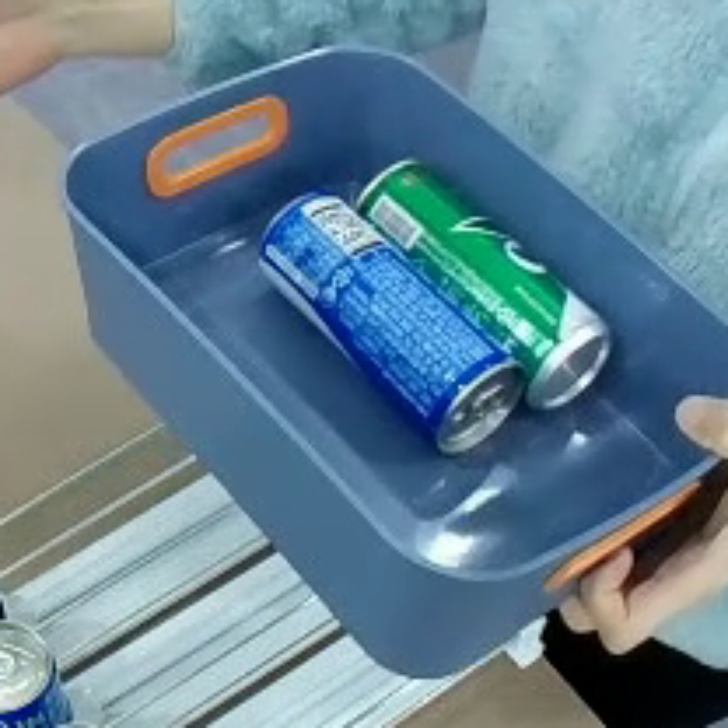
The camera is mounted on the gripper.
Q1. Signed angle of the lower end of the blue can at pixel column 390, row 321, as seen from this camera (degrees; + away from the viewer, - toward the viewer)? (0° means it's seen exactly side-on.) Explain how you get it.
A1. Ends: lower column 494, row 432; upper column 285, row 211
Axis, upper to lower (right, down, forward): x=0.61, y=0.67, z=-0.43
Result: -26

